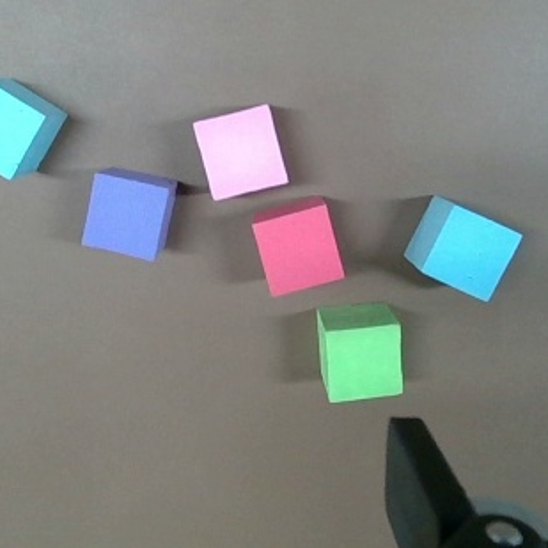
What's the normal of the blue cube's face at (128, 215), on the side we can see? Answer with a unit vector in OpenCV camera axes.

(0.04, 0.24, -0.97)

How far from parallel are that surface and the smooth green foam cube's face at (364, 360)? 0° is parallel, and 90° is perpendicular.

0°

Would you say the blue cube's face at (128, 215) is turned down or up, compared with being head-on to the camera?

Down

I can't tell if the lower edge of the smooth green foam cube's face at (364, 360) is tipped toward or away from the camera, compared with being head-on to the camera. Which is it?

Away from the camera

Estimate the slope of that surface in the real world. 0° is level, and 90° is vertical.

1°

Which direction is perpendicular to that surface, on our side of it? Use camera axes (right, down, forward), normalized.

(0.04, 0.24, -0.97)

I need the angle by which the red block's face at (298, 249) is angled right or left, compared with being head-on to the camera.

Right by 4°

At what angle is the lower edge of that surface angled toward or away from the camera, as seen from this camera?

Away from the camera by 11°

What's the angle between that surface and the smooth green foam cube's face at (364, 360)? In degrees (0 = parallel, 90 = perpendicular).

1°

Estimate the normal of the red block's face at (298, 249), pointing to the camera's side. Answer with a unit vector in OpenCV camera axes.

(0.03, 0.23, -0.97)

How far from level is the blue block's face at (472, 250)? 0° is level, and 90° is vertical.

3°

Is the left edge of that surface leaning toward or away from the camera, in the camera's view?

Toward the camera

